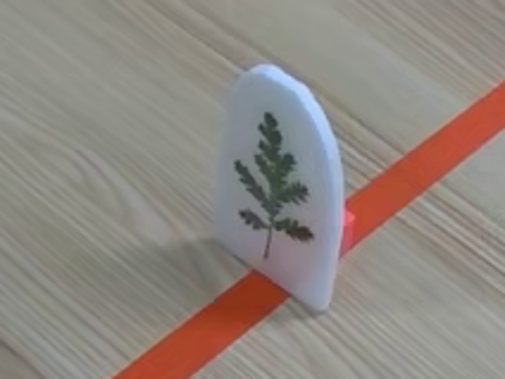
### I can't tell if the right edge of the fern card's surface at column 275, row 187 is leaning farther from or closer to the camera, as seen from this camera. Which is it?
closer

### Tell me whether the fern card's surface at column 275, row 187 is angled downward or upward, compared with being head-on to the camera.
down

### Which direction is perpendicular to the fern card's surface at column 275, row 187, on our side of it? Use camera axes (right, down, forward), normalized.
x=-0.63, y=0.52, z=-0.57

